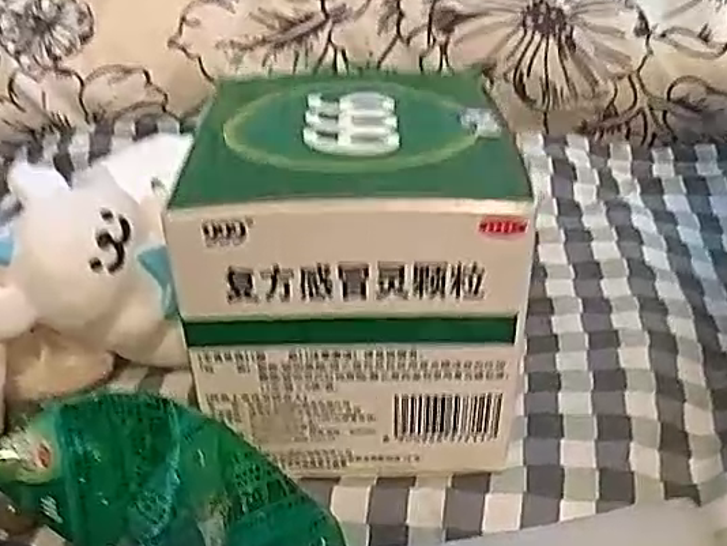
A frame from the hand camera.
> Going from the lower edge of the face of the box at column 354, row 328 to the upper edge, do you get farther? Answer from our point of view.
No.
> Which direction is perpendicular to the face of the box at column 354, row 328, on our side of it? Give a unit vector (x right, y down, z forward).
(0.01, 0.49, -0.87)
